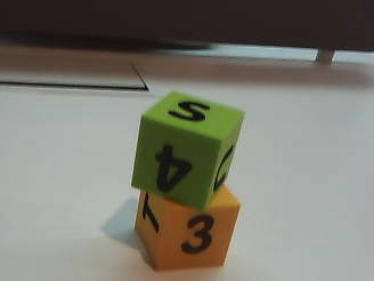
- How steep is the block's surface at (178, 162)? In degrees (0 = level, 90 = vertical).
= 90 degrees
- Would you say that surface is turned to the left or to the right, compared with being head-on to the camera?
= to the left
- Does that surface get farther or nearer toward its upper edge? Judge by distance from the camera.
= nearer
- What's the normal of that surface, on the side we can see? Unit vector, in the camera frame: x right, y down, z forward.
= [-0.32, 0.36, -0.88]
